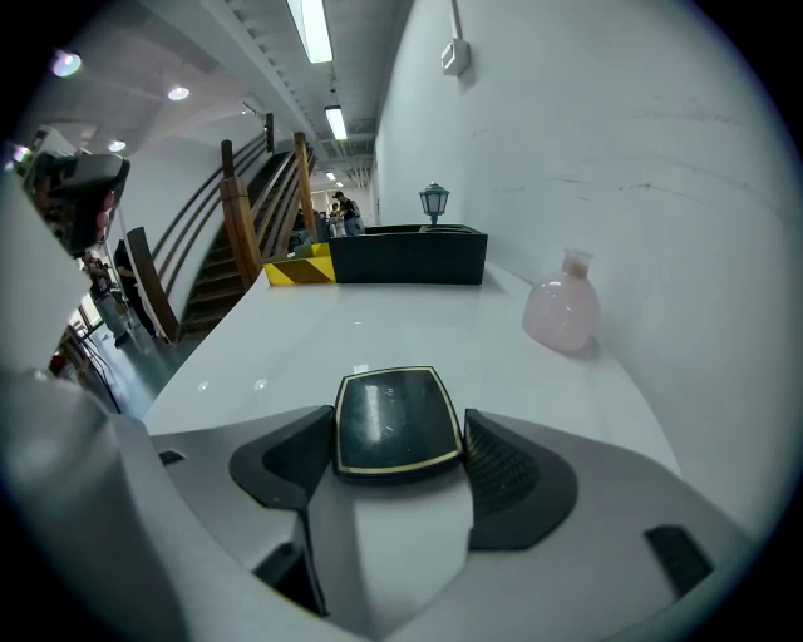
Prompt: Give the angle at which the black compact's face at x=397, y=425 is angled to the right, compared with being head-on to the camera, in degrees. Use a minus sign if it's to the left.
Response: -2

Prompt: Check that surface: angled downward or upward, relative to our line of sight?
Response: upward

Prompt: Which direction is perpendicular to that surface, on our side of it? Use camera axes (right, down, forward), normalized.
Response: [-0.02, -0.83, -0.56]

